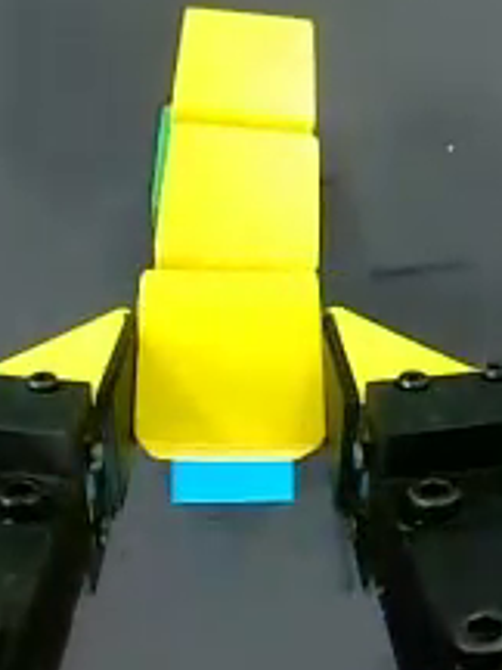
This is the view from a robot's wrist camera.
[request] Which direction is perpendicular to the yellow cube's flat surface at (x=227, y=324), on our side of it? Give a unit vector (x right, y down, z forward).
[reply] x=0.13, y=-0.48, z=-0.87
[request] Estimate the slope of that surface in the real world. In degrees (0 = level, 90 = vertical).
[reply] 14 degrees
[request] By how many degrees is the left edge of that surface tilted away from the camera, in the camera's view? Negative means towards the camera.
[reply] -6
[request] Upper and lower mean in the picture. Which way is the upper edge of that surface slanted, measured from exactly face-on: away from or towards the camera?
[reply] Away
